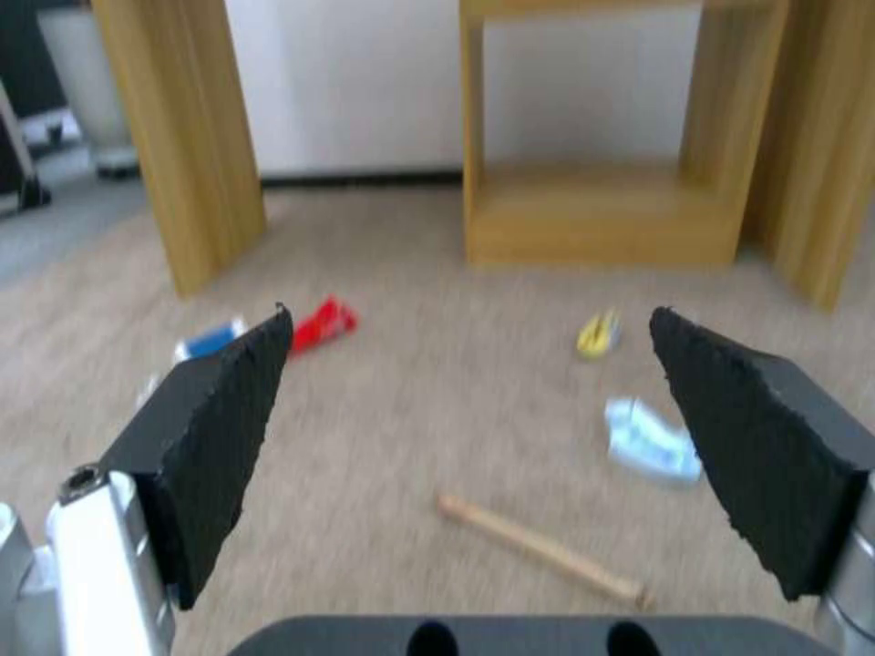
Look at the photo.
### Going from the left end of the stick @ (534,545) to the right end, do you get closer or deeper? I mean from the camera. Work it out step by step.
Ends: right (647,601); left (436,496)
Axis, left to right (right, down, forward): [0.86, 0.19, -0.47]
Result: Closer

